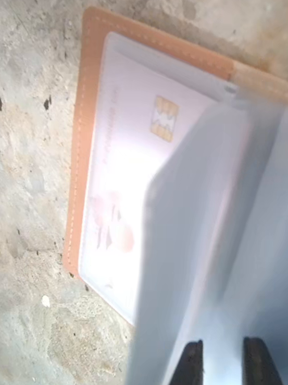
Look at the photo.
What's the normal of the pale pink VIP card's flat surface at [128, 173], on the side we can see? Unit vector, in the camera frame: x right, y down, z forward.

x=-0.75, y=0.23, z=-0.62

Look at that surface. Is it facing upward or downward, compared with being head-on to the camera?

down

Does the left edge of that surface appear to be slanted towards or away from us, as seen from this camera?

away

